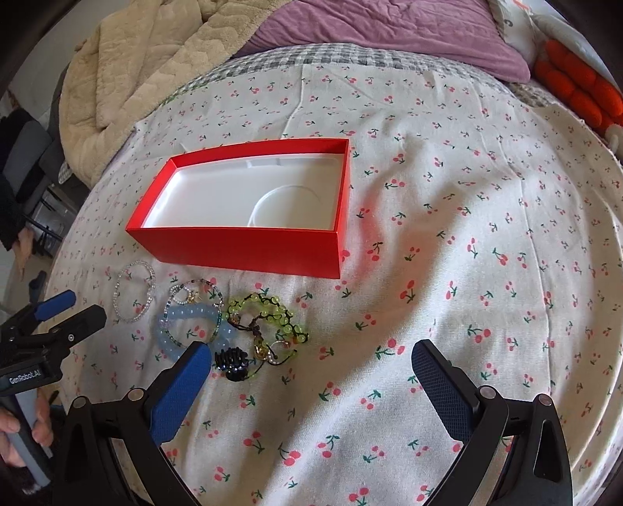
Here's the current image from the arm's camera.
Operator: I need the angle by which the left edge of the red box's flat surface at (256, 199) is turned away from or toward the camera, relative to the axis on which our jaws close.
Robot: Away from the camera by 9 degrees.
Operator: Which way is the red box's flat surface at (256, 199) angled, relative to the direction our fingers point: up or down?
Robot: Up.
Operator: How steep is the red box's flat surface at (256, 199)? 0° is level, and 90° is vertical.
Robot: 5 degrees.
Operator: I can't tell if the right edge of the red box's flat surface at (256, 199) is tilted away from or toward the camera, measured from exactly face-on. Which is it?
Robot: Toward the camera.
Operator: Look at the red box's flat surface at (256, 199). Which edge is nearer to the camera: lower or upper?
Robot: The lower edge.
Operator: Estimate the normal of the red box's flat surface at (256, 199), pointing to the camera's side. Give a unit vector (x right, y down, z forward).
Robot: x=-0.16, y=-0.41, z=-0.90
